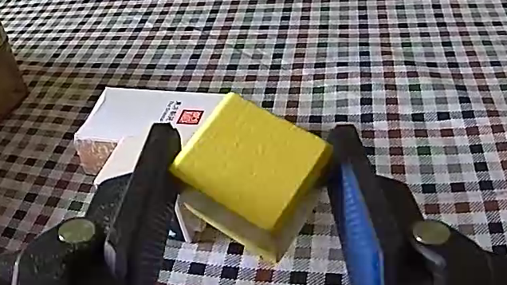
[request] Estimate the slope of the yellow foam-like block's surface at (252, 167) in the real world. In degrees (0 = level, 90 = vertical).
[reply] 23°
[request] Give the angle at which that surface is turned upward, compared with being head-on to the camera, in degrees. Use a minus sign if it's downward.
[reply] 22
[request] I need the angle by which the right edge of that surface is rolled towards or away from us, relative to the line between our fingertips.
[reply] 2° towards us
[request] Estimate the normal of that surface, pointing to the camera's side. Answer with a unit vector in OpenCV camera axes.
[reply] x=-0.02, y=-0.42, z=-0.91
